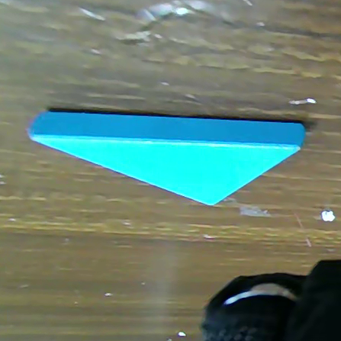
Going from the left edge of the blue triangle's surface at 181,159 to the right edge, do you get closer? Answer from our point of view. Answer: yes
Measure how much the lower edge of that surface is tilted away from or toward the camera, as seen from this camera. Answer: away by 56 degrees
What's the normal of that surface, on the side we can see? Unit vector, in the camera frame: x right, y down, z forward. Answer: [-0.24, 0.82, -0.52]
